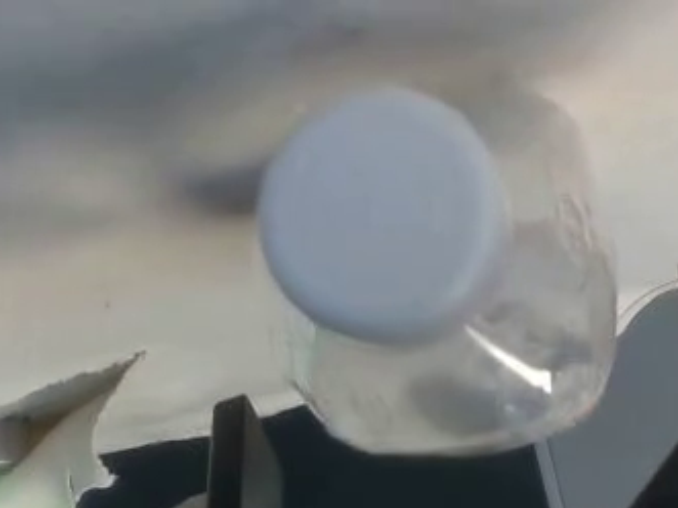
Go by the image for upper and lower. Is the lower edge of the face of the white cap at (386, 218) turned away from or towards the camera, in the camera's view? Towards.
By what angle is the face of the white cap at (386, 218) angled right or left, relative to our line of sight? 5 degrees left.
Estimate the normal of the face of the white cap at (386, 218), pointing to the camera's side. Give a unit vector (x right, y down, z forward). x=-0.13, y=-0.14, z=-0.98
